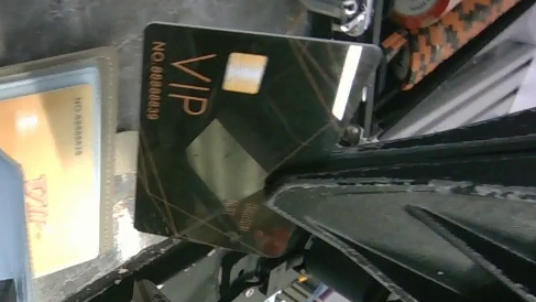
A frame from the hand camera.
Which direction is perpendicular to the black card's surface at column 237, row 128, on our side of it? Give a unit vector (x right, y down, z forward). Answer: [-0.02, 0.65, -0.76]
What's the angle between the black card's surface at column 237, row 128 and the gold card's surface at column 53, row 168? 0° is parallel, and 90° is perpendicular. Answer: 51 deg.
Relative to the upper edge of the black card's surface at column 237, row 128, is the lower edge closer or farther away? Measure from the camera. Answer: Farther away.
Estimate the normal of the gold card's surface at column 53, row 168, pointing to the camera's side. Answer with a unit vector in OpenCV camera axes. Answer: [0.77, 0.37, -0.52]
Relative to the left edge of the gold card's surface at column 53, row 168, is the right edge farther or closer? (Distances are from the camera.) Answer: Farther.
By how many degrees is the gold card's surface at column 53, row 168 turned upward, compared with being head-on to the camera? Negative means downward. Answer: -25
